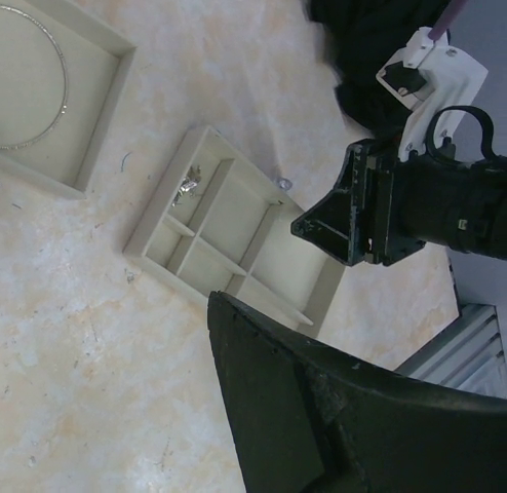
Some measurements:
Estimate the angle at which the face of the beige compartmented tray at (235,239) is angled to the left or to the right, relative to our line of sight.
right by 43 degrees
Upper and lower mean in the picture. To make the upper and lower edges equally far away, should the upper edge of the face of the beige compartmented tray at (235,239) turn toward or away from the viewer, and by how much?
turn it away from the viewer by 3 degrees
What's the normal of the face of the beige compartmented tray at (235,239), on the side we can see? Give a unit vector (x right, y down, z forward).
[0.71, 0.05, -0.71]
